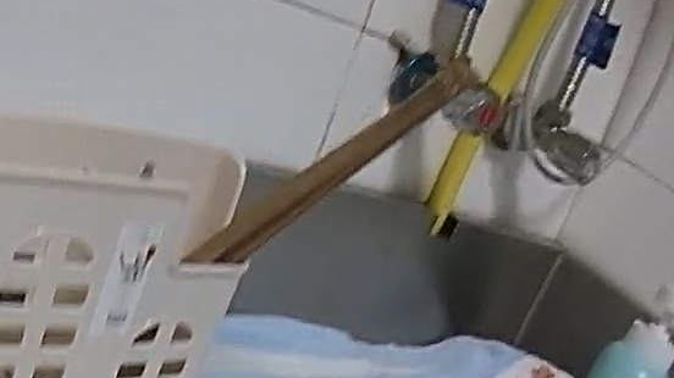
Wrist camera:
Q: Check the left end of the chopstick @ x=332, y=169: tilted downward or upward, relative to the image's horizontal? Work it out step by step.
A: Ends: left x=193, y=273; right x=471, y=69
Result: downward
